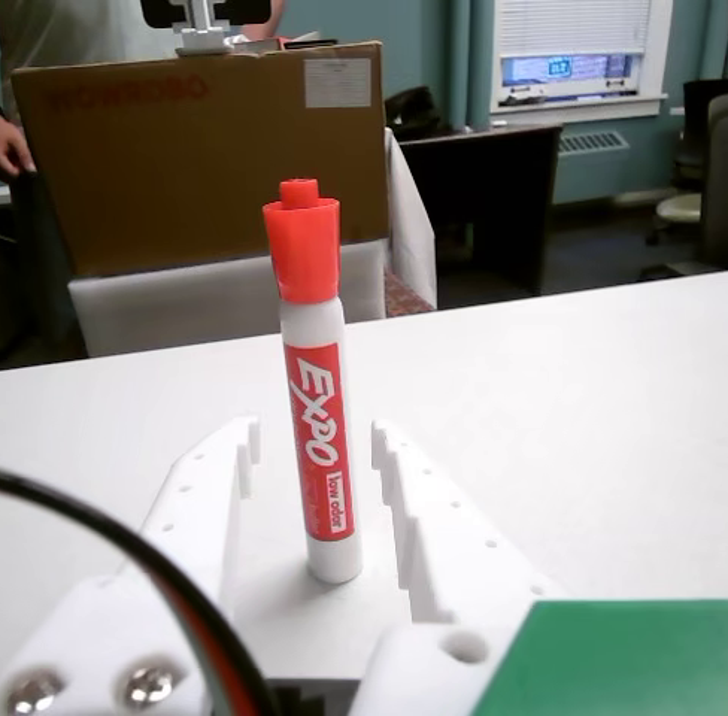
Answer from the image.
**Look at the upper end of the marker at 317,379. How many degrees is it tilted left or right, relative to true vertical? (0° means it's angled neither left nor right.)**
1° right

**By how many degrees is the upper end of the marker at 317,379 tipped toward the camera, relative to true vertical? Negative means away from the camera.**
1

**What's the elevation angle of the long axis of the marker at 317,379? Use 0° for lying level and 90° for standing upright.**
89°

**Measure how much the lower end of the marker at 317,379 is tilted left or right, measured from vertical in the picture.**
6° right

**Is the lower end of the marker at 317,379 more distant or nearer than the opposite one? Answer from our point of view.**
more distant

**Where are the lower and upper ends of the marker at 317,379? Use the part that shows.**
339,582 and 295,179

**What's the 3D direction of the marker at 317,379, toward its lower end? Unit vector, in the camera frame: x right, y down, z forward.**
(0.05, 0.87, 0.48)

